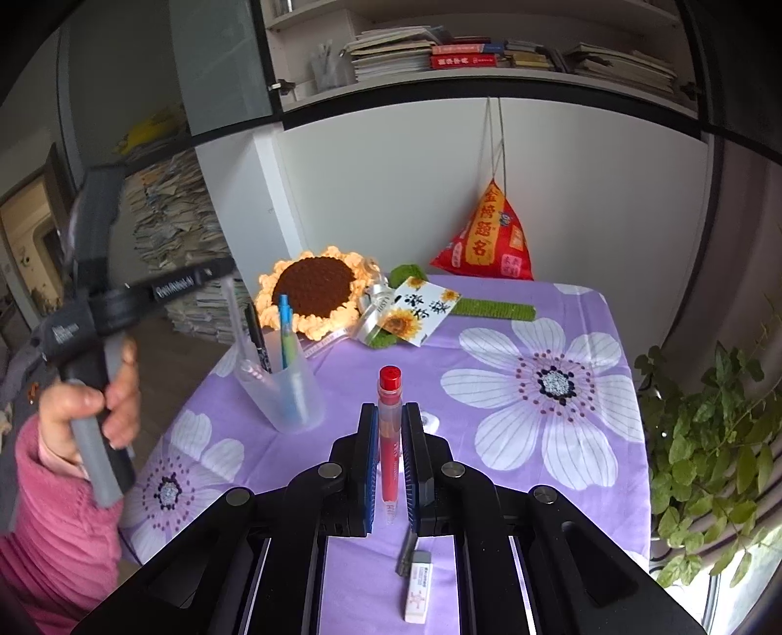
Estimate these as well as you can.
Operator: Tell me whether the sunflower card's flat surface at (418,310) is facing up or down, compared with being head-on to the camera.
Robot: Up
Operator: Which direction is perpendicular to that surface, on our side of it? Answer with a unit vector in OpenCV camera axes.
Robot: (-0.13, -0.70, -0.70)
